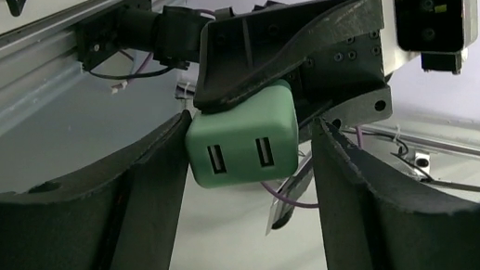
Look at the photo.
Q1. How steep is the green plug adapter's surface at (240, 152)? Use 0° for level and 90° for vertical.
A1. 84 degrees

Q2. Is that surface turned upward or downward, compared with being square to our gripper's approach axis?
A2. upward

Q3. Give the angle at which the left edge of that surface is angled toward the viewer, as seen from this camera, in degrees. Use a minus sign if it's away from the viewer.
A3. -8

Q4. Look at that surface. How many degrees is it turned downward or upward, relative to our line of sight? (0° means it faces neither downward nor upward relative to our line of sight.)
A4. downward by 29 degrees

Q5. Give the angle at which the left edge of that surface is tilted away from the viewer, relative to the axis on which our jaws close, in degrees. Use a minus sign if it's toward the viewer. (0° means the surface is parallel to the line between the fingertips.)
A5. 2

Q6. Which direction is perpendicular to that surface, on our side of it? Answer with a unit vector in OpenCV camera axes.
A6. x=-0.12, y=0.45, z=-0.89

